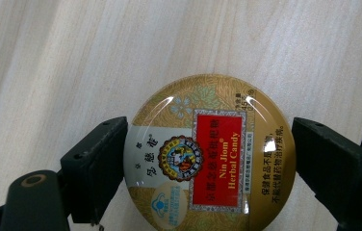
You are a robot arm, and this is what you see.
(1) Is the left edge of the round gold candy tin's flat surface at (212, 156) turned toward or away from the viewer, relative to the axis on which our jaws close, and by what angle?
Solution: away by 1°
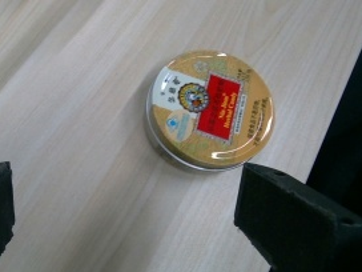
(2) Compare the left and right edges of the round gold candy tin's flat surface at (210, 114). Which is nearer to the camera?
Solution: left
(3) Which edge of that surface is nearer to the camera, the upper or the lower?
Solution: lower
